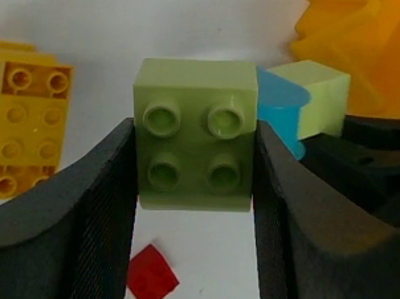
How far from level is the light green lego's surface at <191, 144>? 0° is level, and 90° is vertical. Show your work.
Normal (right, down, forward): [-0.06, 0.50, -0.86]
Up: [0.50, 0.27, -0.82]
Result: 35°
